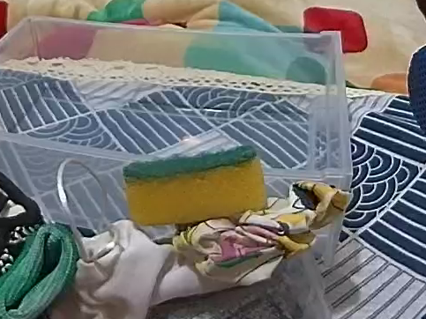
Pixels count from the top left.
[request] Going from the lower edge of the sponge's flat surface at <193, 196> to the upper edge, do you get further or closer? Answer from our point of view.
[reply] Closer.
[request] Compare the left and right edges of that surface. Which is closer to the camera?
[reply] The right edge.
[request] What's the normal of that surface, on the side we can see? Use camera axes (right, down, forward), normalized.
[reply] [-0.16, 0.19, -0.97]
